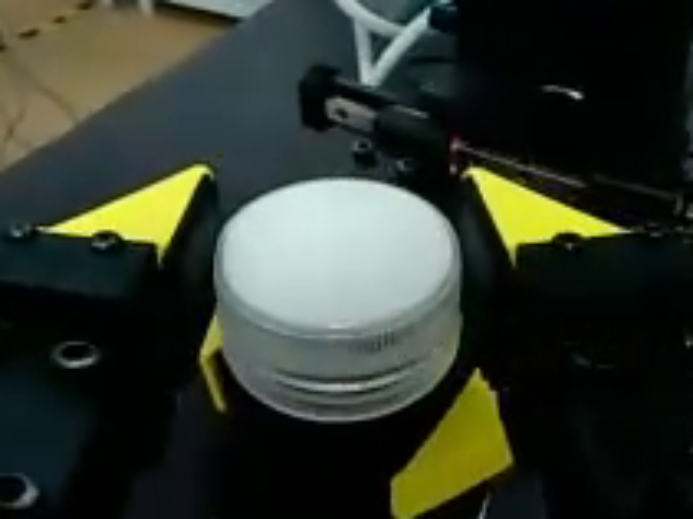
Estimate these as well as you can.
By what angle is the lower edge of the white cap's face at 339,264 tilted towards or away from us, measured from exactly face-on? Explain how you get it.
Normal (right, down, forward): (-0.02, -0.69, -0.72)
Result: 43° towards
